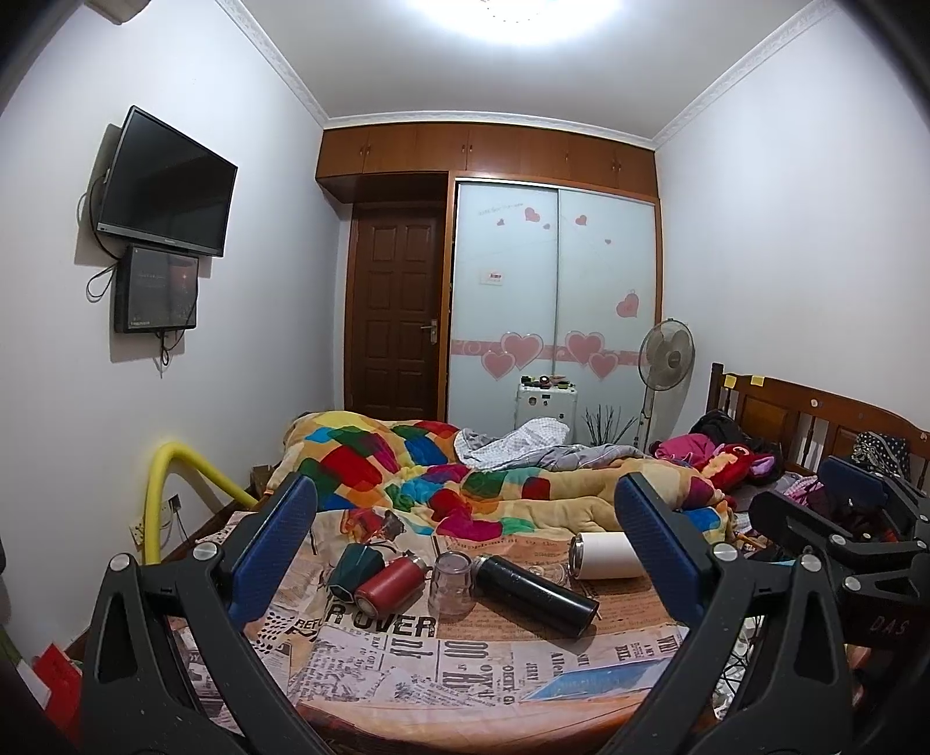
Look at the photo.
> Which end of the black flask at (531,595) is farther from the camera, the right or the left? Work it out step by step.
Ends: left (473,562); right (591,624)
Axis, right to left (right, down, forward): (-0.72, -0.18, 0.67)
Result: Left.
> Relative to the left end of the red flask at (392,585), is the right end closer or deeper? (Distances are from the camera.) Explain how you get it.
Ends: right (421,558); left (363,612)
Axis, left to right (right, down, forward): (0.47, -0.20, 0.86)
Result: Deeper.
